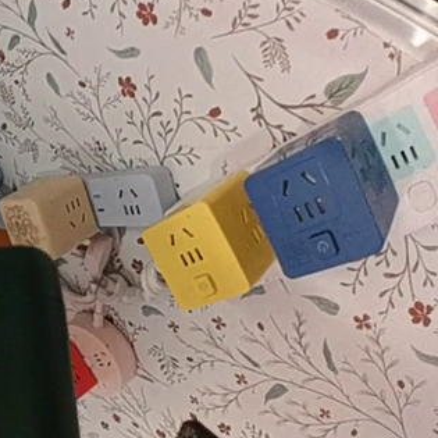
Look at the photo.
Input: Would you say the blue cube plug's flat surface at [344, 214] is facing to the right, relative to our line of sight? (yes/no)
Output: no
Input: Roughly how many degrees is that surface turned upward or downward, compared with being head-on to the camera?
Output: downward by 22°
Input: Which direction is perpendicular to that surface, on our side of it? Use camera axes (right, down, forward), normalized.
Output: (-0.45, 0.37, -0.82)
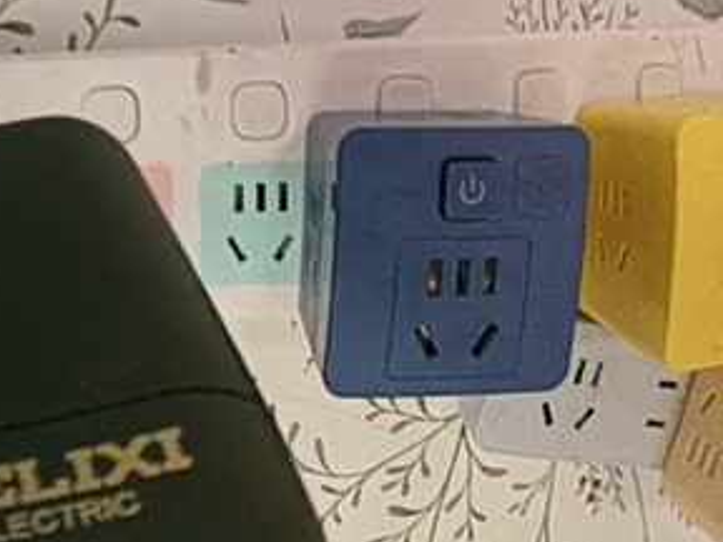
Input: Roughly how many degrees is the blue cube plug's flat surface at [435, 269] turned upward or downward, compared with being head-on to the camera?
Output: downward by 13°
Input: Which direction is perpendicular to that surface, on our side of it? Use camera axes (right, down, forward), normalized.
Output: (0.17, 0.22, -0.96)
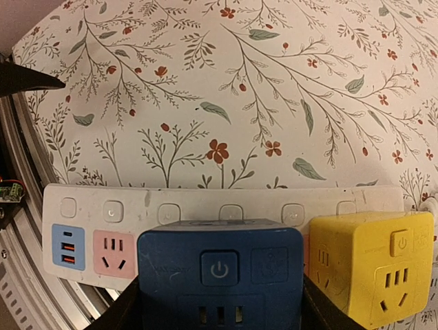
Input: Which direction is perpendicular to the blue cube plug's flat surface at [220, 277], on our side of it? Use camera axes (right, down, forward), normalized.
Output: (-0.04, -0.26, -0.97)
